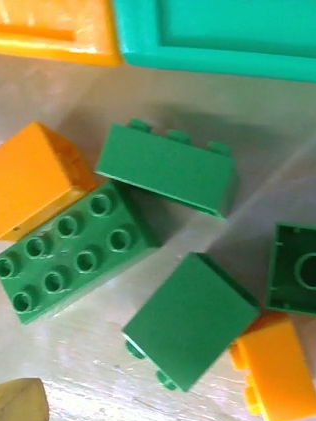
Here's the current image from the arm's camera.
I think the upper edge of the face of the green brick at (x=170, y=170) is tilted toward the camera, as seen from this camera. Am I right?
no

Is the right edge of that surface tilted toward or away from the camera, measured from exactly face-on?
toward

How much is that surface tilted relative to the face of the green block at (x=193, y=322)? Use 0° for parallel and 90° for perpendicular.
1°

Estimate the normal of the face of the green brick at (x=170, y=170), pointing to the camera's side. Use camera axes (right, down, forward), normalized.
x=-0.27, y=-0.13, z=-0.96

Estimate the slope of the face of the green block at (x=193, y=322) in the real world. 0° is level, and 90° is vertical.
1°

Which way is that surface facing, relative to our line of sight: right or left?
left

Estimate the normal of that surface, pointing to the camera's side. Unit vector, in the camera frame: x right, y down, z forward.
x=-0.26, y=-0.12, z=-0.96

